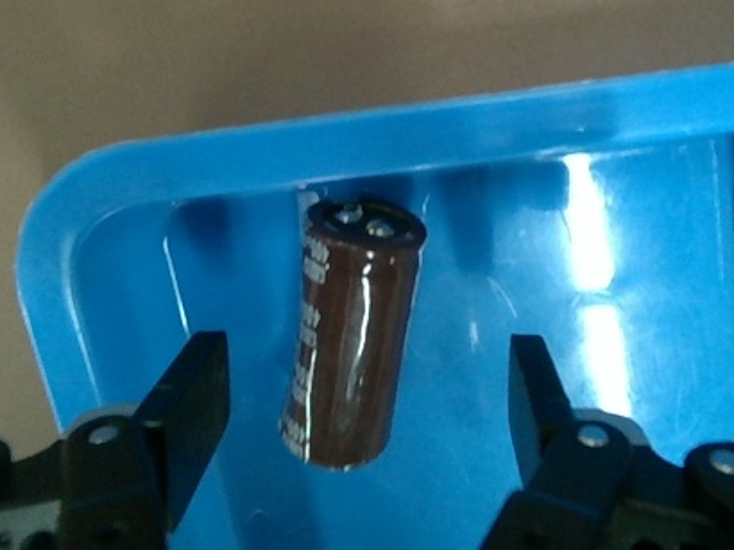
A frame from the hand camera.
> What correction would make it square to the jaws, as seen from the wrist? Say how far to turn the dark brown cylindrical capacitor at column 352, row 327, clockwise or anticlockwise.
turn it anticlockwise by 9°
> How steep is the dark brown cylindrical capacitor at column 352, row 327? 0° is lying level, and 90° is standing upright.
2°
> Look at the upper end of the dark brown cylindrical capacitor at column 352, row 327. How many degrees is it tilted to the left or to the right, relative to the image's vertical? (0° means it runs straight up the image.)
to the right by 7°
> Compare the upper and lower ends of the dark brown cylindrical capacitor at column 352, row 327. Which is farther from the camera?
the lower end
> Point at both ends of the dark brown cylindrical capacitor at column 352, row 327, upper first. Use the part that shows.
column 368, row 200 and column 334, row 467
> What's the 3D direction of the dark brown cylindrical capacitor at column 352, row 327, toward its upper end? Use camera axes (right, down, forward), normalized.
x=0.12, y=-0.90, z=-0.42
